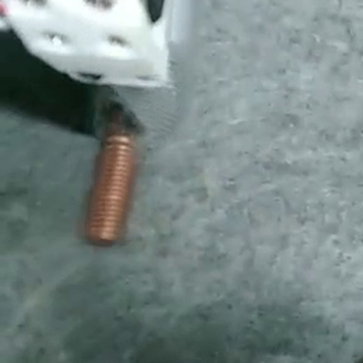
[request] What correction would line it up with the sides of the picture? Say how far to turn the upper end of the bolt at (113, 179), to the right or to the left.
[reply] turn it 9° left
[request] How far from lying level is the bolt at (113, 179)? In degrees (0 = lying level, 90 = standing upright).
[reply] 20°
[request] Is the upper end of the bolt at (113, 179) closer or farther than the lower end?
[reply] farther
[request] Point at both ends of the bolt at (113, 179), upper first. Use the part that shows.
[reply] (124, 113) and (103, 245)
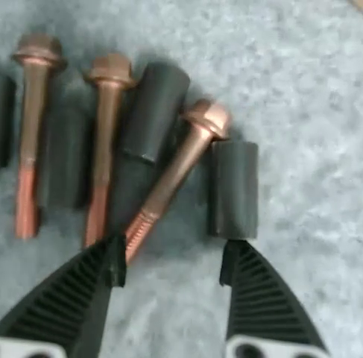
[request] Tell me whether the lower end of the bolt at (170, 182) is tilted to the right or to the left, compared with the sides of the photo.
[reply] left
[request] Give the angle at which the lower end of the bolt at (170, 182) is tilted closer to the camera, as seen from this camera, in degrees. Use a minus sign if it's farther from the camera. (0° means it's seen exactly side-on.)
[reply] -3
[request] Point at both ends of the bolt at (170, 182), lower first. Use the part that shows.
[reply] (121, 258) and (220, 104)
